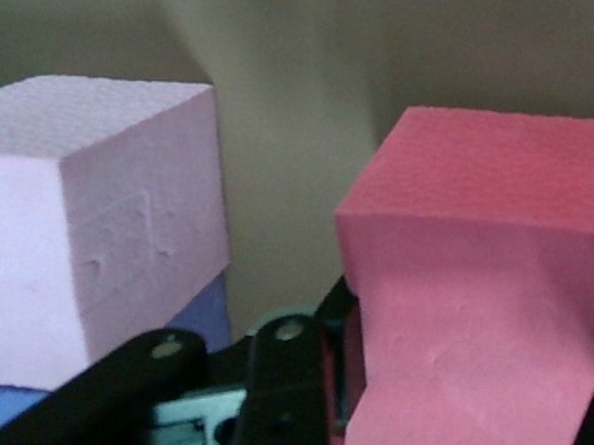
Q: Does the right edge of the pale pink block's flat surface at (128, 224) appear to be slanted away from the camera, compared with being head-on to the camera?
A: yes
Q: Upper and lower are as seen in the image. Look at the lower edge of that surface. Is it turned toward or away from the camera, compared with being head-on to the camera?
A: away
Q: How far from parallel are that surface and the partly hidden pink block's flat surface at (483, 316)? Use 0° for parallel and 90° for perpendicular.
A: 86 degrees
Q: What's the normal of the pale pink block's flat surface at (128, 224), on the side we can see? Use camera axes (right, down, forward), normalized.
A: (0.89, 0.14, -0.42)
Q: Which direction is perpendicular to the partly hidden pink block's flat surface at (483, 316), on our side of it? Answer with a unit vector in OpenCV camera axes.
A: (-0.38, 0.48, -0.79)
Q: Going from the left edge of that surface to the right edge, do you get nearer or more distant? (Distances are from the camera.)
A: nearer
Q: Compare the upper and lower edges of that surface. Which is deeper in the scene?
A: lower
